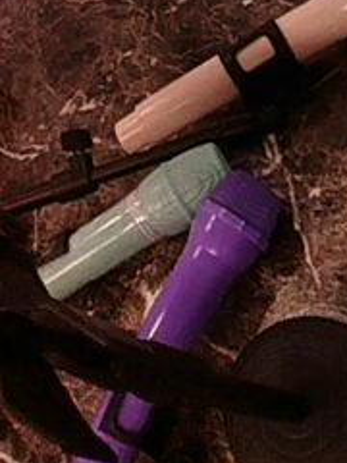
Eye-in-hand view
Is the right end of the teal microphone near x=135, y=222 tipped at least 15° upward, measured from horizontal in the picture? Yes
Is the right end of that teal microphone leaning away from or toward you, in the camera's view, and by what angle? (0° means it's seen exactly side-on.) 18° toward
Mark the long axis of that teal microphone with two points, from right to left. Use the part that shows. x=224, y=157 and x=47, y=289
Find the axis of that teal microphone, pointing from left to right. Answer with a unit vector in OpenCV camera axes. (0.79, -0.55, -0.27)
